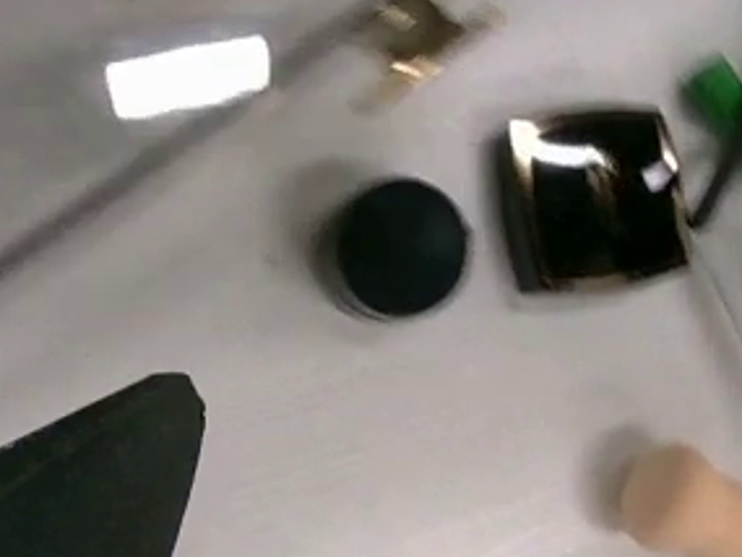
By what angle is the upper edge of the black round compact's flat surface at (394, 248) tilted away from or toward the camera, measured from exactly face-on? Away by 7 deg
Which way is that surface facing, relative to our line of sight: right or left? Right
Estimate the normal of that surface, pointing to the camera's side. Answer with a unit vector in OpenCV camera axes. (0.23, -0.09, -0.97)
